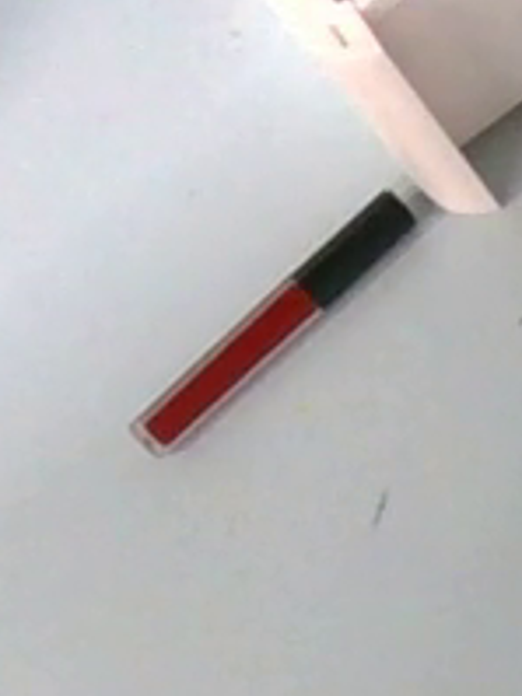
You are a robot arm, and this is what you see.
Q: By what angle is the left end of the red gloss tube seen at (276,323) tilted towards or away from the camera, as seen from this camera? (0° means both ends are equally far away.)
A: 8 degrees away
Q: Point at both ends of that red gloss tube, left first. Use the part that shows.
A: (143,444) and (408,204)
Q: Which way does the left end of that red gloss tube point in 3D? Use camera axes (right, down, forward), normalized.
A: (-0.73, 0.67, 0.15)
